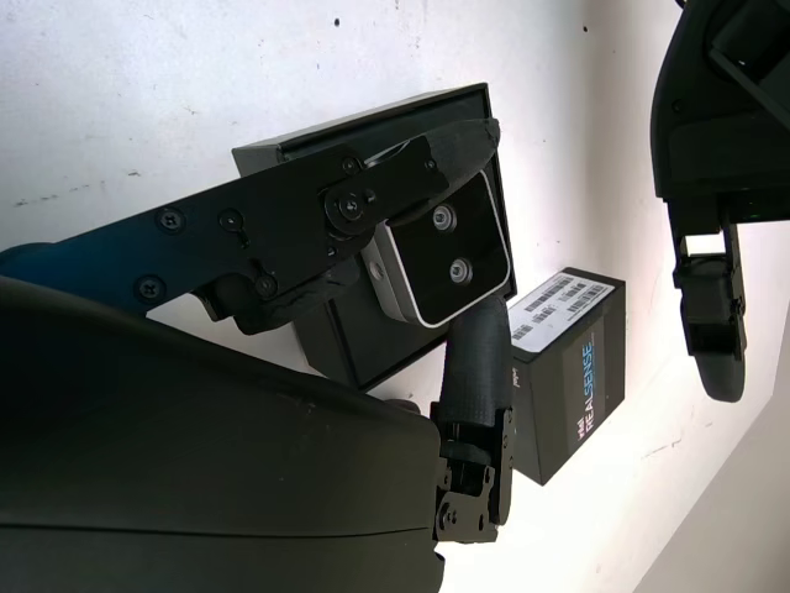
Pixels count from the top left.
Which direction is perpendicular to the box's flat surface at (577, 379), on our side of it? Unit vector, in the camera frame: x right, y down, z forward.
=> [0.56, 0.20, -0.80]
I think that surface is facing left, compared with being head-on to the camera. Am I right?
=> No.
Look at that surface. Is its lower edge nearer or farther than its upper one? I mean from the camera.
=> Farther.
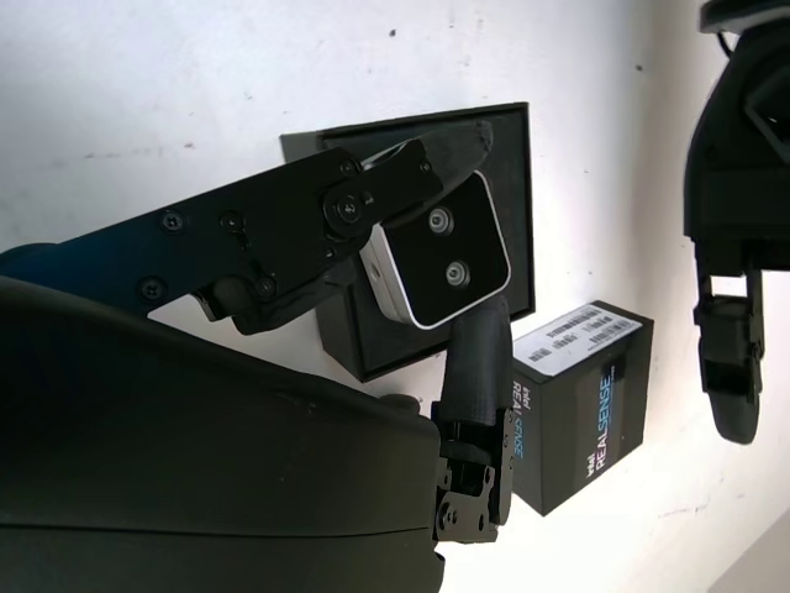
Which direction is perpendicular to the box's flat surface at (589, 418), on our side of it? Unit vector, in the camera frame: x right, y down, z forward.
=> [0.46, 0.26, -0.85]
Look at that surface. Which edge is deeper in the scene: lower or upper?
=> Lower.
